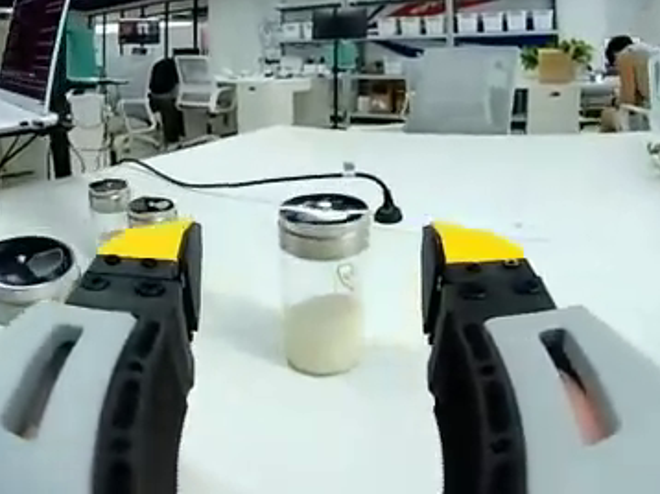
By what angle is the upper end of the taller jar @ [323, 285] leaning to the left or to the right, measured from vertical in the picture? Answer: left by 1 degree
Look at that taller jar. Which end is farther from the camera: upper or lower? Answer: lower
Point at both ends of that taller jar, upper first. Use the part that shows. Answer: [322, 194] and [324, 375]
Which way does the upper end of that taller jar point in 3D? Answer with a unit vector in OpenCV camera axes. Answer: x=-0.01, y=-0.88, z=-0.48
